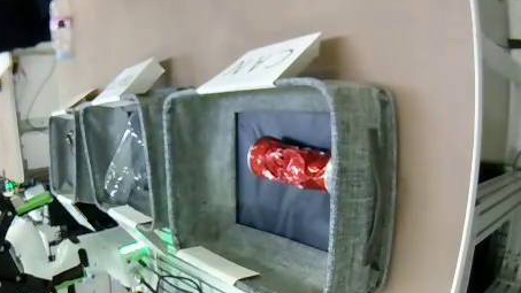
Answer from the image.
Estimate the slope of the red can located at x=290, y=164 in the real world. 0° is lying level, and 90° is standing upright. 1°
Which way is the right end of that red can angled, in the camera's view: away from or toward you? toward me
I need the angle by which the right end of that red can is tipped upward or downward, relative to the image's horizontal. downward by 16°
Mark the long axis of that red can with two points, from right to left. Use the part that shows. x=331, y=176 and x=248, y=152
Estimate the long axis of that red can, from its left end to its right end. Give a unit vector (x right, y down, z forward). x=0.70, y=0.18, z=-0.69
